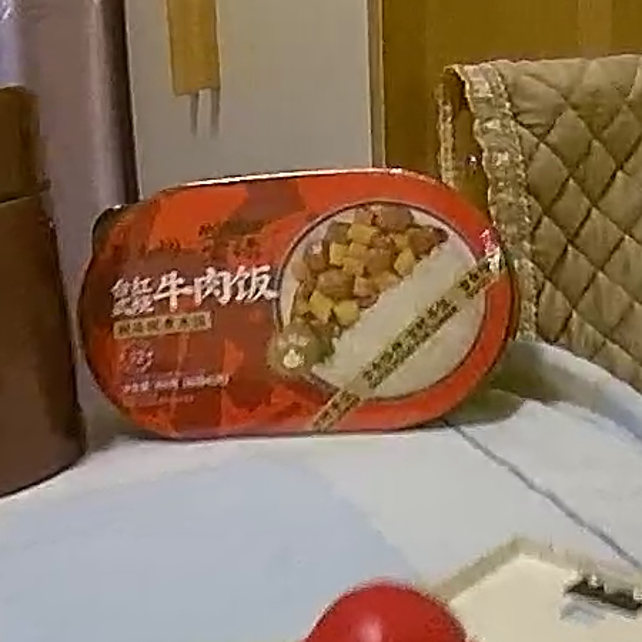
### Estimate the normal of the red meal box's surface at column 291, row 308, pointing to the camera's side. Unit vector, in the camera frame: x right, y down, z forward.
[-0.15, -0.06, -0.99]

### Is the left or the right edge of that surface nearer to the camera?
right

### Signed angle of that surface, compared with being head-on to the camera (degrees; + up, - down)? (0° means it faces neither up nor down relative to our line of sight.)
4

